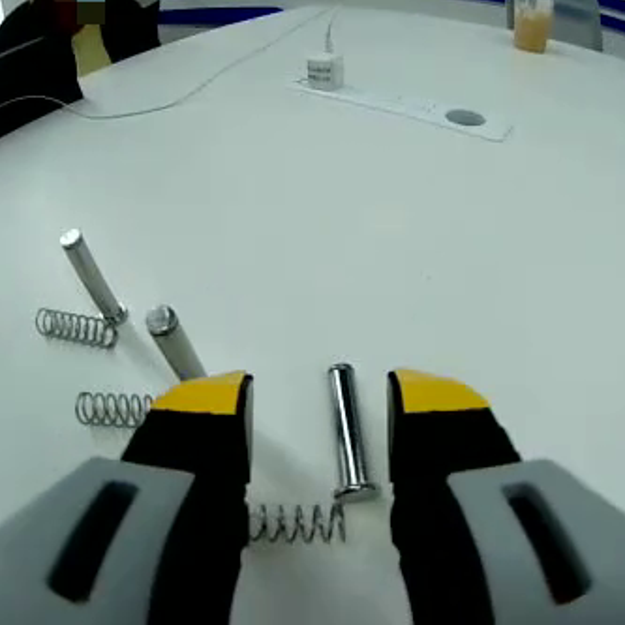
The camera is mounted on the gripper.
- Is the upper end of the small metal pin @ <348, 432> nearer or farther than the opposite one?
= farther
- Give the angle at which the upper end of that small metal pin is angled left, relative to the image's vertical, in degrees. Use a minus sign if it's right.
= 7
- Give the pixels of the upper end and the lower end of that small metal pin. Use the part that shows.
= <340, 363> and <356, 501>
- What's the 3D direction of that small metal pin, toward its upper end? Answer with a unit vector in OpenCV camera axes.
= [-0.04, -0.72, 0.69]
